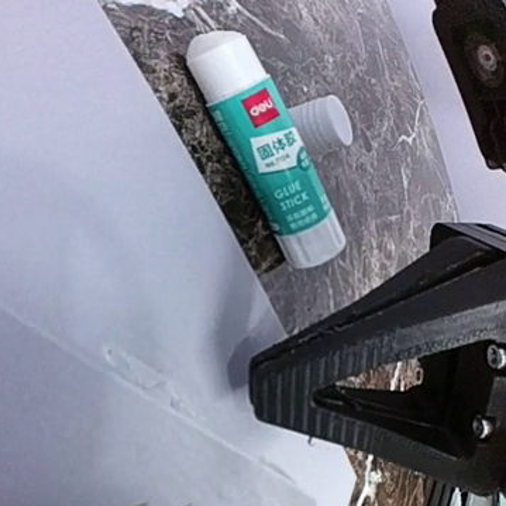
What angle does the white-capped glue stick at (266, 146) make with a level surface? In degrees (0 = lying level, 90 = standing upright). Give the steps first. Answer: Ends: upper (207, 31); lower (320, 264)
Axis, lower to upper (right, down, forward): (-0.42, -0.84, -0.35)
Up: (0.82, -0.18, -0.54)
Result: 0°
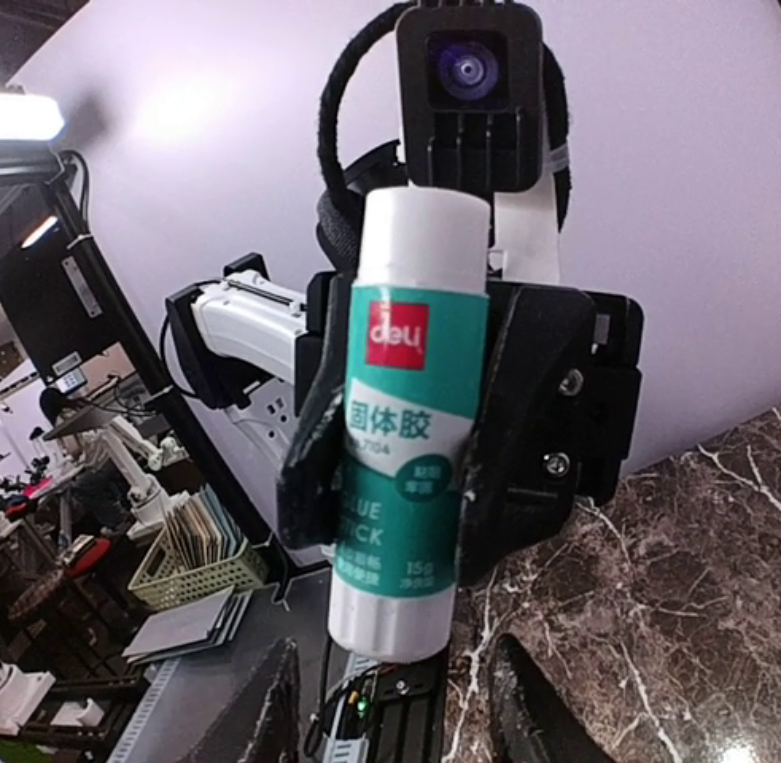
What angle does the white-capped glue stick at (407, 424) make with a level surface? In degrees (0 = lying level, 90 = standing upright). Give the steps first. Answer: Ends: upper (429, 187); lower (382, 661)
Axis, lower to upper (right, down, forward): (0.09, -0.99, -0.08)
Up: (-0.45, -0.85, -0.26)
Result: 55°
